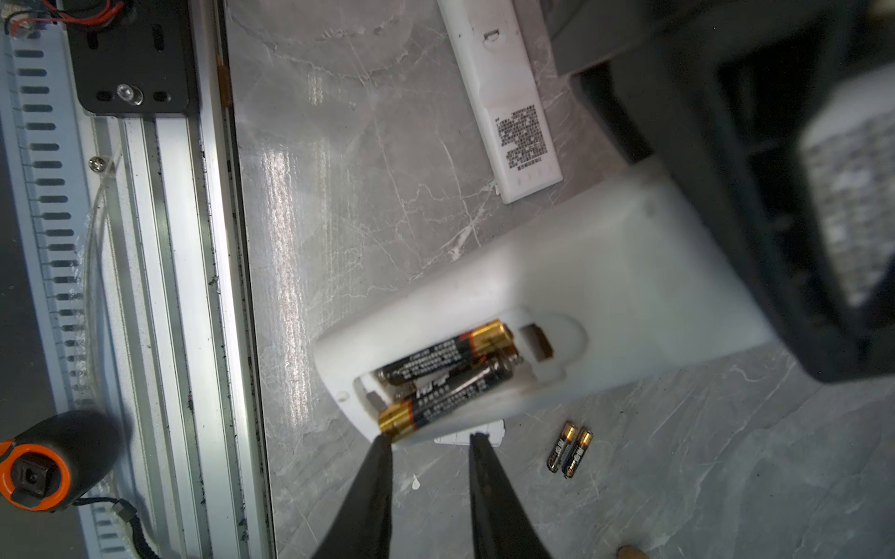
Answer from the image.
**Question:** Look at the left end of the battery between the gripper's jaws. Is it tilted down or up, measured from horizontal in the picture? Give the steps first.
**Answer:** Ends: left 377,380; right 510,330
Result: down

